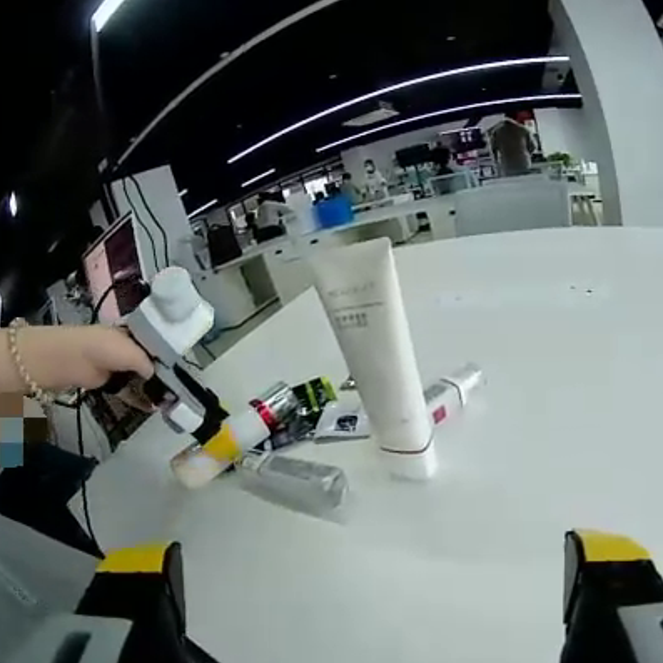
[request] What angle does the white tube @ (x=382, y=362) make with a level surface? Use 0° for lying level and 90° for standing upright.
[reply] 86 degrees
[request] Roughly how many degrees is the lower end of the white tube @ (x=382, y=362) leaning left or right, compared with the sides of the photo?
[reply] 18 degrees right
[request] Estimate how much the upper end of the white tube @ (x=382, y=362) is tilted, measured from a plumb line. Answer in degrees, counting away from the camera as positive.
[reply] 4
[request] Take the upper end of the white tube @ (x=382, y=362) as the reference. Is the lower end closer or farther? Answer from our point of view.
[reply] Farther
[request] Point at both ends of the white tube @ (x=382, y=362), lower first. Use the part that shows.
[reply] (x=419, y=480) and (x=343, y=244)
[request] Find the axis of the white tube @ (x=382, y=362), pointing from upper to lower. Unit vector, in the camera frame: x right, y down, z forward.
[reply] [0.34, 0.90, 0.27]
